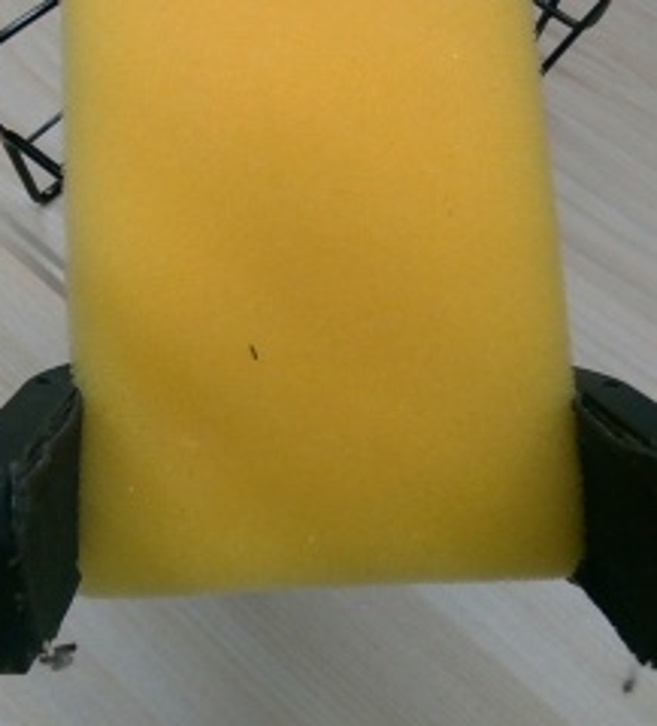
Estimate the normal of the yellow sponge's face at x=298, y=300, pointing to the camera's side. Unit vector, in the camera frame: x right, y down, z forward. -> [0.10, -0.07, -0.99]
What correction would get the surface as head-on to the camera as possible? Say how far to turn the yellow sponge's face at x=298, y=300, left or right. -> Turn it 3° left
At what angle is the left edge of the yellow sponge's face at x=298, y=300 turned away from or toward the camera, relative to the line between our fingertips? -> 1° away from the camera
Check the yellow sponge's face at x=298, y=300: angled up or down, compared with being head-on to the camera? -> Up
